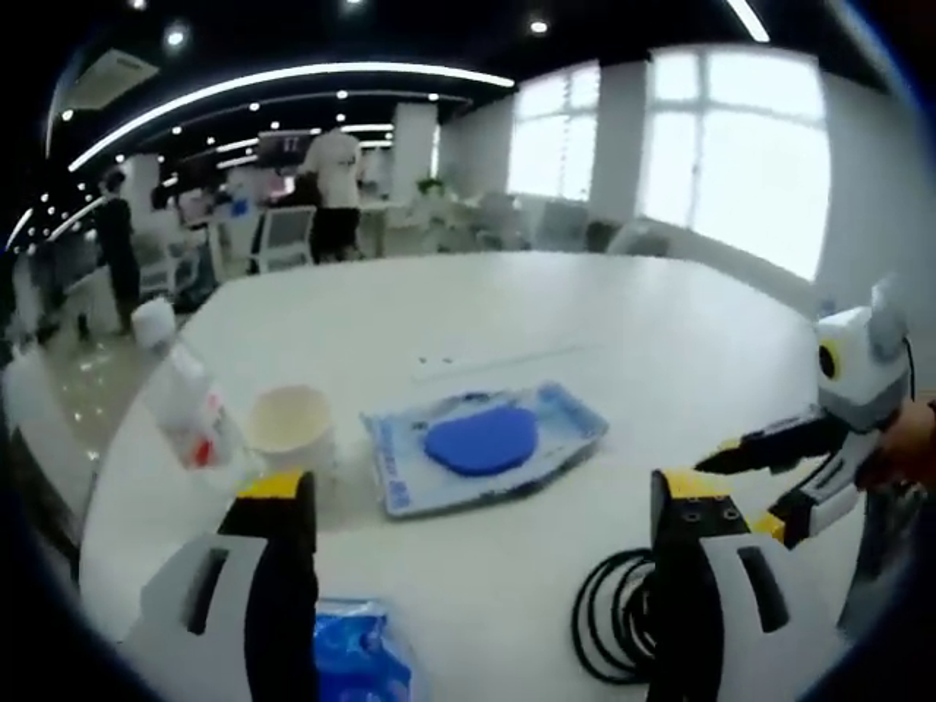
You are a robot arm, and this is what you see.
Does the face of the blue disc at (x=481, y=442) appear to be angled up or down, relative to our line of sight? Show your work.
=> Normal (right, down, forward): [0.03, -0.86, -0.50]
Result: up
